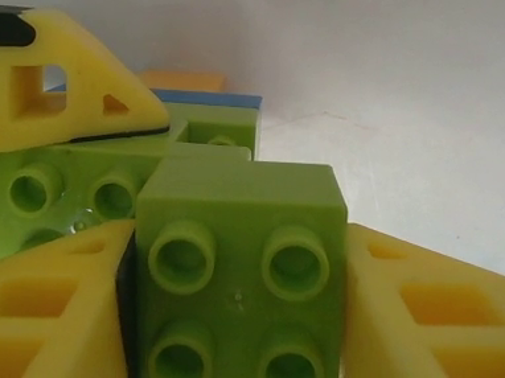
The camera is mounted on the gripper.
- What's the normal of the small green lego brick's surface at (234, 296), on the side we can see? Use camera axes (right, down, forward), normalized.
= x=0.01, y=0.36, z=-0.93
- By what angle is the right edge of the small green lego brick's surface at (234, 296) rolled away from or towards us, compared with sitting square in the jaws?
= 1° towards
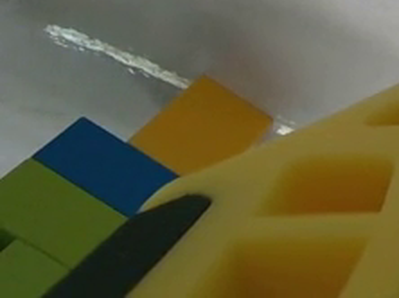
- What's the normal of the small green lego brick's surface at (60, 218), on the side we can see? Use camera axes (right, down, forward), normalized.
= x=0.19, y=-0.51, z=-0.84
